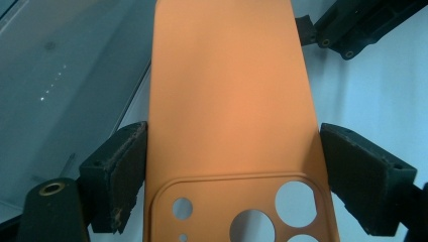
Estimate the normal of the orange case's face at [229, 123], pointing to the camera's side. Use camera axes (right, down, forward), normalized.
x=0.00, y=-0.32, z=-0.95
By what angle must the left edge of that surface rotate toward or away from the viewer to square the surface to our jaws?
0°
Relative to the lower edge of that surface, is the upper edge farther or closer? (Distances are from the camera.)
farther
